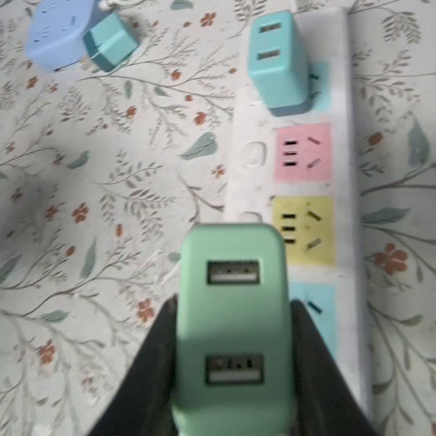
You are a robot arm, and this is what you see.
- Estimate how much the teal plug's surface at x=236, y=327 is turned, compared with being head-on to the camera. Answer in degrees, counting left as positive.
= 2
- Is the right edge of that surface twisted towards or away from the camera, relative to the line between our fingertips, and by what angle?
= Towards the camera by 3 deg
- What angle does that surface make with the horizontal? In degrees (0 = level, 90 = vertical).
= 21 deg
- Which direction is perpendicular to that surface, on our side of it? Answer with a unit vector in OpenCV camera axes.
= (-0.09, -0.19, -0.98)
